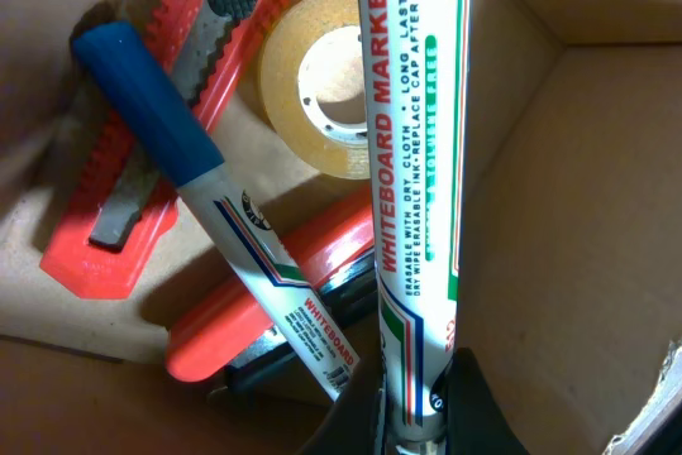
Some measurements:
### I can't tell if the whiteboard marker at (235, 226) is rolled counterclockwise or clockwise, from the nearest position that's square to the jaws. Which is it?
CCW.

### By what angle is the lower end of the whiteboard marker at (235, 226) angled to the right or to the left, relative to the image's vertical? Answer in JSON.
{"direction": "right", "degrees": 35}

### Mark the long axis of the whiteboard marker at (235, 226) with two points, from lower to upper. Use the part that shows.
(348, 387) and (97, 27)

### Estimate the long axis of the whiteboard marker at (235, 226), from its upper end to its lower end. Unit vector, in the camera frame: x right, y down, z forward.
[0.50, 0.84, 0.22]

